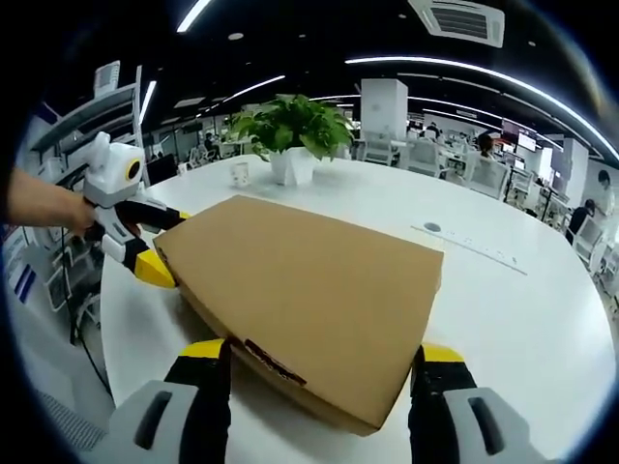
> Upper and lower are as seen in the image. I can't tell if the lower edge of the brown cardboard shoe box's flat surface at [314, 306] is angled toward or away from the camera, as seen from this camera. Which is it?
Toward the camera.
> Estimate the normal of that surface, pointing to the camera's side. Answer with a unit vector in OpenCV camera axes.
(-0.06, -0.87, -0.49)
